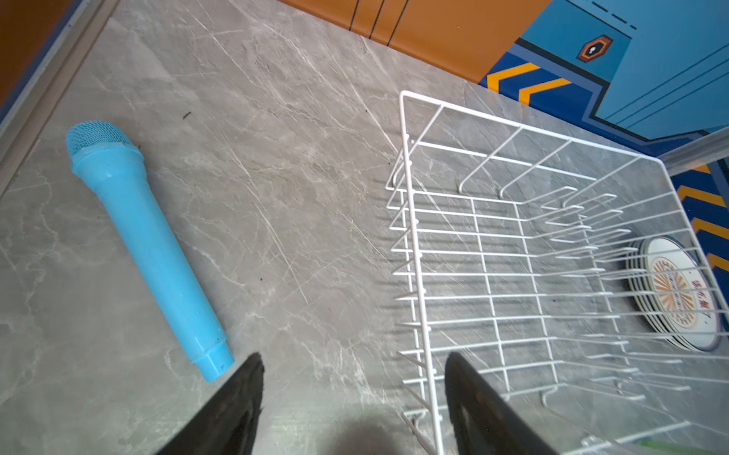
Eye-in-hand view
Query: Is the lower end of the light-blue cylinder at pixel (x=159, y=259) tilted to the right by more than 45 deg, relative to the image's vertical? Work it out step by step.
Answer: Ends: lower (x=222, y=374); upper (x=85, y=122)
Result: No
